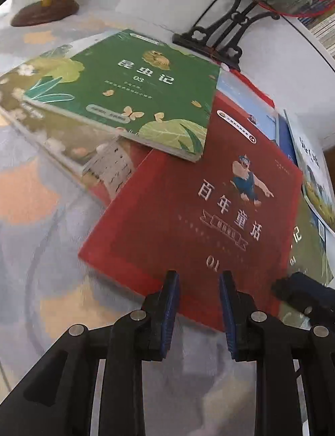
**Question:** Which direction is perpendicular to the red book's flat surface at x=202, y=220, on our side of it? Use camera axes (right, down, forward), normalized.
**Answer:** [0.36, -0.30, -0.88]

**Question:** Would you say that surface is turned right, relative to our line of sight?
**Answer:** Yes.

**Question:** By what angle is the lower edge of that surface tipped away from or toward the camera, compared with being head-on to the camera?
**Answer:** Toward by 19 degrees.

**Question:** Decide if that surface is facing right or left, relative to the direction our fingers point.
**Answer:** Right.

